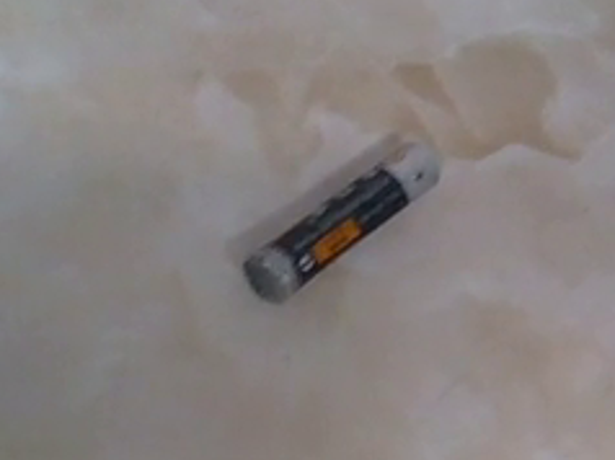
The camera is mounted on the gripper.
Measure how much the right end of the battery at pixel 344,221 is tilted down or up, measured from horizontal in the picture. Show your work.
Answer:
Ends: right 435,151; left 253,289
Result: 37° up.
